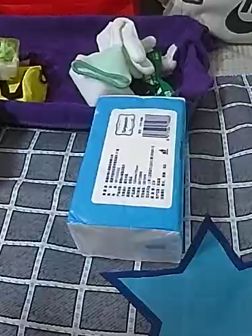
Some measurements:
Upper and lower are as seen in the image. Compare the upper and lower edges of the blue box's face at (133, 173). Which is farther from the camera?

The upper edge.

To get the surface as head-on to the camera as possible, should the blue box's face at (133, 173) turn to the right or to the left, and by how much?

Turn it 4 degrees to the right.

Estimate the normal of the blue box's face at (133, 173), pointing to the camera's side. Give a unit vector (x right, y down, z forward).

(-0.06, -0.64, -0.77)

